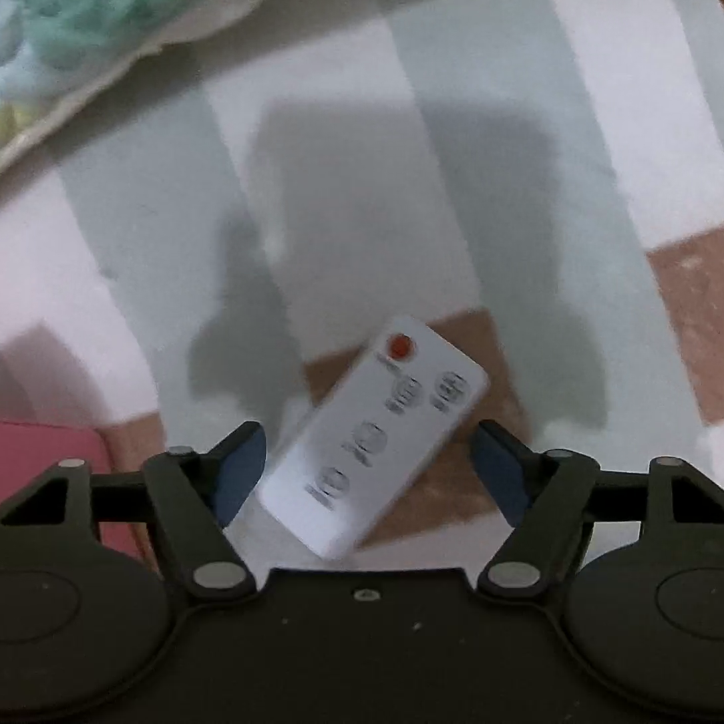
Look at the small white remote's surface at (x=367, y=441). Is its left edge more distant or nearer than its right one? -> more distant
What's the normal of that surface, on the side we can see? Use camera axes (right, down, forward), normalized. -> [-0.17, -0.10, -0.98]
